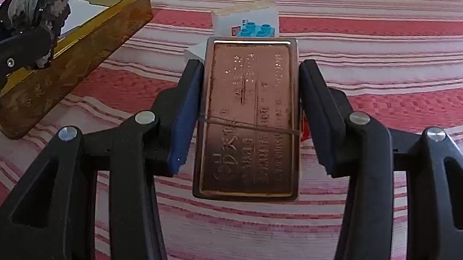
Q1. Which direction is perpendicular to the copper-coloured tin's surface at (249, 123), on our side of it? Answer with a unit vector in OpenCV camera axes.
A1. (-0.10, -0.20, -0.97)

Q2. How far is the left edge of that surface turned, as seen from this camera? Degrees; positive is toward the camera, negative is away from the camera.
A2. -2

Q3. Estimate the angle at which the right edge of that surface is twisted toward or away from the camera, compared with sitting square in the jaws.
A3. Toward by 3°.

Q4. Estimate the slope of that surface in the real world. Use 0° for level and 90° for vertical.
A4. 30°.

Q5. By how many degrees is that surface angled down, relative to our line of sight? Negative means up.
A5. -13

